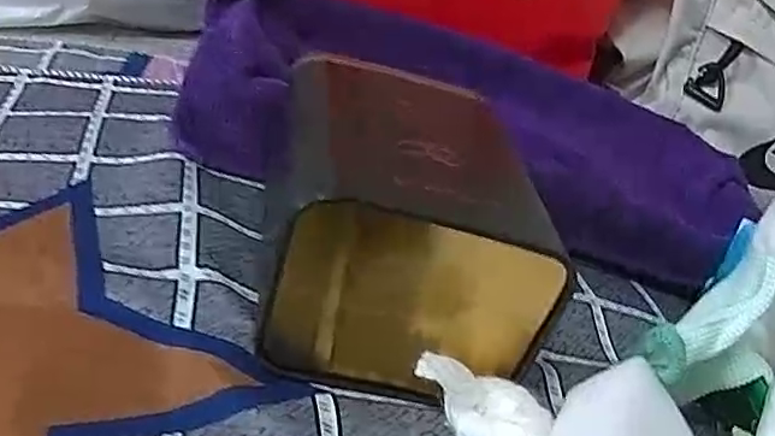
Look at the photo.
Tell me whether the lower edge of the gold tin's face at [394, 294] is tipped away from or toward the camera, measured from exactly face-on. Away
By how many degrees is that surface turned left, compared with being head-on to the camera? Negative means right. -6
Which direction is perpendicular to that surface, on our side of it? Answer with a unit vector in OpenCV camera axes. [0.08, 0.52, -0.85]
